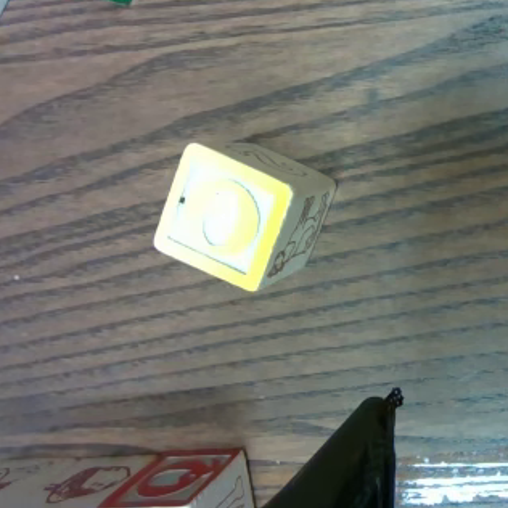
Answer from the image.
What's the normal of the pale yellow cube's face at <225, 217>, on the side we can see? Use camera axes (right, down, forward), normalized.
[-0.45, 0.23, -0.86]
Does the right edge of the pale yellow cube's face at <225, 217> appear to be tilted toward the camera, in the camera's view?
Yep
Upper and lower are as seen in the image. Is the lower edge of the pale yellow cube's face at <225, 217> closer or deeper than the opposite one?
Deeper
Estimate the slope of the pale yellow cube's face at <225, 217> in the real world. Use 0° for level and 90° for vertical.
3°
